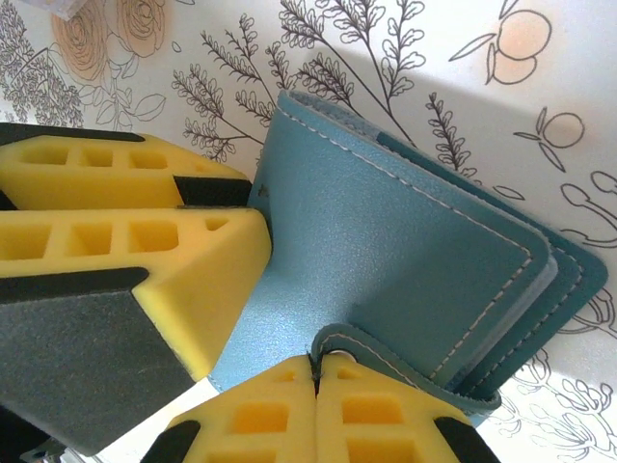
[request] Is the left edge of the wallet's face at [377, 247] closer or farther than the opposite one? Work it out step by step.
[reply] Normal (right, down, forward): (-0.54, 0.26, -0.80)
Result: Farther.
